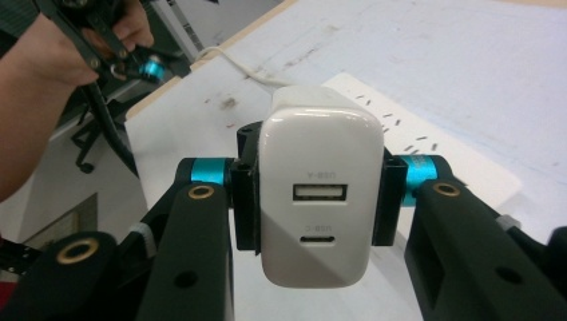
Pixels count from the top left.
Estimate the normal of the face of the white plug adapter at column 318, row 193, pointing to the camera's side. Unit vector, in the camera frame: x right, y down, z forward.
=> (-0.02, 0.30, -0.95)
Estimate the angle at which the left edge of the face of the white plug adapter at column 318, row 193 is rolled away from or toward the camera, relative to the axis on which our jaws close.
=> Away from the camera by 2°.
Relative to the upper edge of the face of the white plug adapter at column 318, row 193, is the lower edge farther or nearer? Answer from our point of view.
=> Farther.
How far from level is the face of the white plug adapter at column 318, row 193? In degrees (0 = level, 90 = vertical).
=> 60°.
